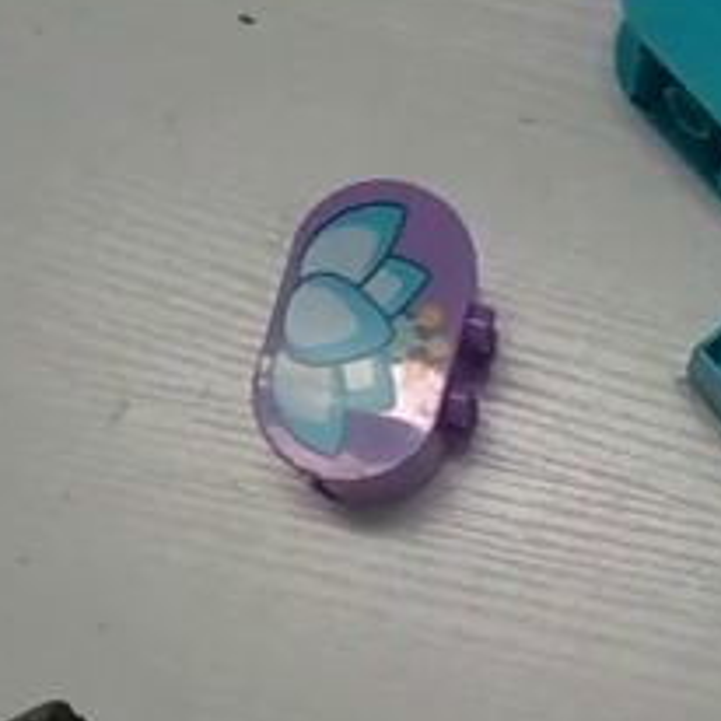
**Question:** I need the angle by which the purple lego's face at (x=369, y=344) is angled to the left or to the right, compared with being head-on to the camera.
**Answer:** 7° to the left.

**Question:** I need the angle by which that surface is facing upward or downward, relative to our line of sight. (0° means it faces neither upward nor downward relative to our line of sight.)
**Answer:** 15° upward.

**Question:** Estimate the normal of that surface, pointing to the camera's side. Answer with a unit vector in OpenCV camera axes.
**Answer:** (-0.13, -0.25, -0.96)

